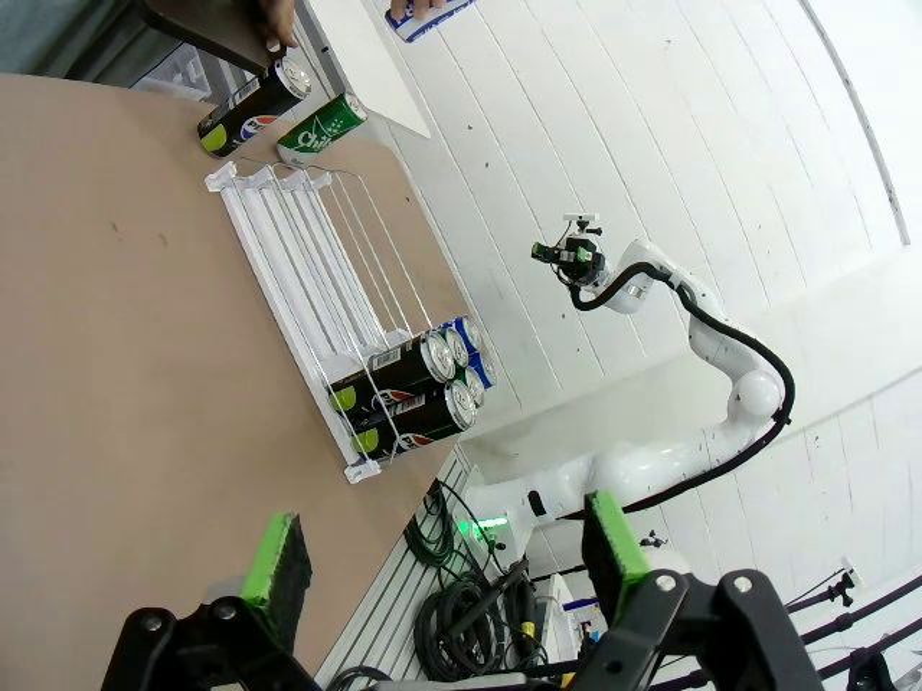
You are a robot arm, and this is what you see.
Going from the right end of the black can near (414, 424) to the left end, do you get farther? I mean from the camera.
Yes
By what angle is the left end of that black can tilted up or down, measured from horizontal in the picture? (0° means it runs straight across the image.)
22° down
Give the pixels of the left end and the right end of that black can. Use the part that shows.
(354, 447) and (473, 400)
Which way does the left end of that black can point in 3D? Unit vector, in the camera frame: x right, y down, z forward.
(-0.87, 0.39, 0.30)
